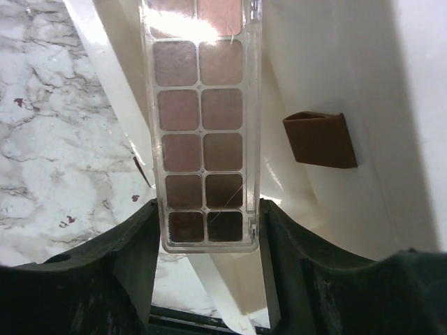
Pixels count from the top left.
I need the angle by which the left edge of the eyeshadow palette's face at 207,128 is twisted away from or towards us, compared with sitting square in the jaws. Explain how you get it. Normal (right, down, forward): x=-0.02, y=0.26, z=-0.96
Line between the fingertips: x=1.00, y=-0.02, z=-0.02
Result: 0°
